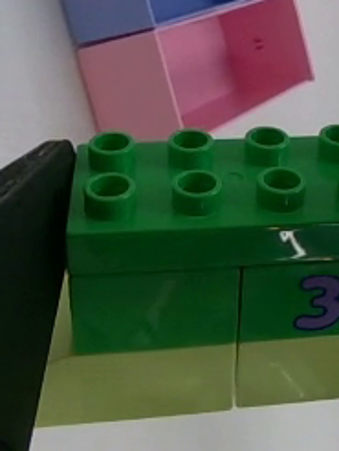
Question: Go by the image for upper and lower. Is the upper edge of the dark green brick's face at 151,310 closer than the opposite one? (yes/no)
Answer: Yes.

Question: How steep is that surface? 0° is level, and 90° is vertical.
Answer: 58 degrees.

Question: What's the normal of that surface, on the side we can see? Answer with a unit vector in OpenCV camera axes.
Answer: (0.02, 0.62, -0.78)

